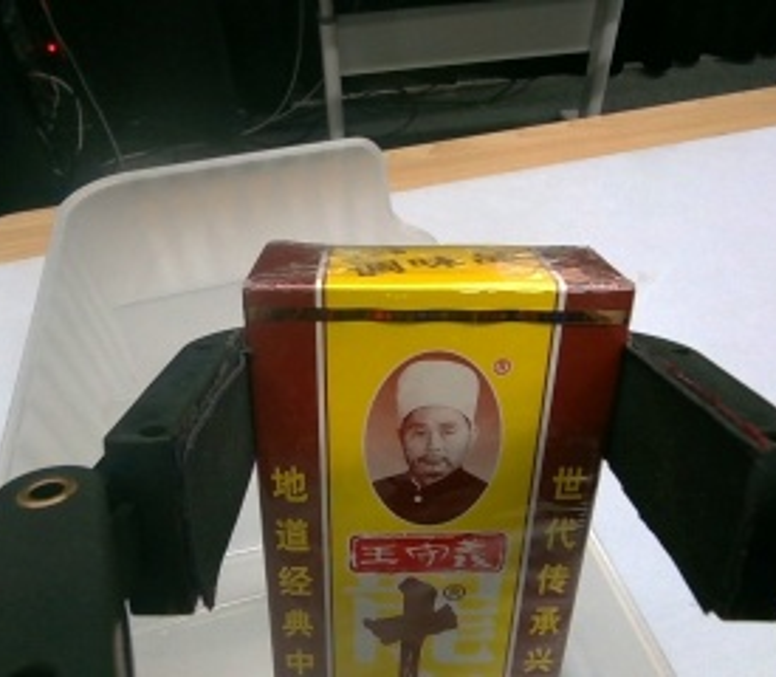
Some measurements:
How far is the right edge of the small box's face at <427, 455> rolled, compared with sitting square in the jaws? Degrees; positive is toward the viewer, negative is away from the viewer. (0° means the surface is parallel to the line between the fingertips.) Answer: 0
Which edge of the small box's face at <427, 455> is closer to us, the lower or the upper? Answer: Upper
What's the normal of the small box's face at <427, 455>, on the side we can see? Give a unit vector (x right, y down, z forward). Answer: [0.03, 0.29, -0.96]
